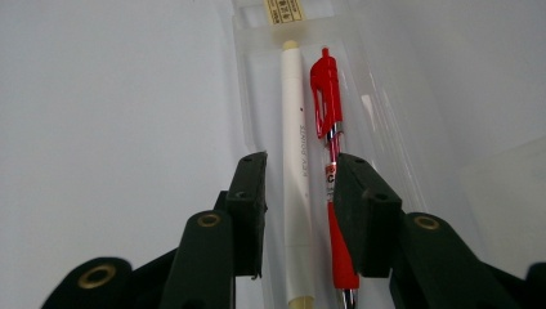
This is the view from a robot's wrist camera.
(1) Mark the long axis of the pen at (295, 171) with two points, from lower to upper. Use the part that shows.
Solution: (300, 308) and (290, 41)
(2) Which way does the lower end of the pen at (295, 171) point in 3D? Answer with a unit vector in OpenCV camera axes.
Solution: (0.01, 0.93, -0.37)
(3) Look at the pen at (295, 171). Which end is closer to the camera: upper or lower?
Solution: the lower end
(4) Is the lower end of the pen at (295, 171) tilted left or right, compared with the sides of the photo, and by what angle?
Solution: right by 2 degrees
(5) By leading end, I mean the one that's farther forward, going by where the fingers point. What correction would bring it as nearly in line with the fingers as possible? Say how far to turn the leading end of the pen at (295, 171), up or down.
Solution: turn it down by 50 degrees
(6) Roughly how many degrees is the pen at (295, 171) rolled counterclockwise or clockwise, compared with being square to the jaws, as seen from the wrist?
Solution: counterclockwise by 1 degree
